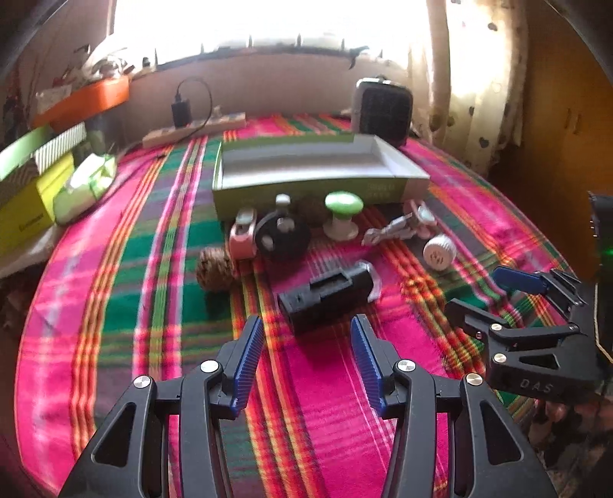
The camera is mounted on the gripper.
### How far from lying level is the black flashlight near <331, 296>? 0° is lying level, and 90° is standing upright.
2°

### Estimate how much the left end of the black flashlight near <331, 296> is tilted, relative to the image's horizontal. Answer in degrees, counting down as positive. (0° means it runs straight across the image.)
25

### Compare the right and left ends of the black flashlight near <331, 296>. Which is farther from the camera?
the right end

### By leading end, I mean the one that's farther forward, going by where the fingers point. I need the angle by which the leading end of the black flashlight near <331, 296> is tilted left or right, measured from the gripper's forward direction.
right by 66°

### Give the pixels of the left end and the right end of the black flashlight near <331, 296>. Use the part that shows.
<284, 317> and <377, 274>

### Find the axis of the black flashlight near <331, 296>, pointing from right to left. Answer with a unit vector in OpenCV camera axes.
x=-0.88, y=0.32, z=-0.34

